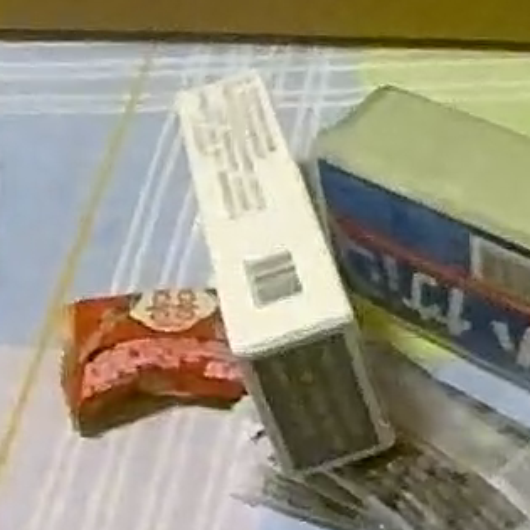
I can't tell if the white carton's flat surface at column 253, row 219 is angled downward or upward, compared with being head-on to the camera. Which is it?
Upward
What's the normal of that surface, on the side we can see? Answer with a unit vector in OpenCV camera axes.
[-0.28, -0.78, -0.56]
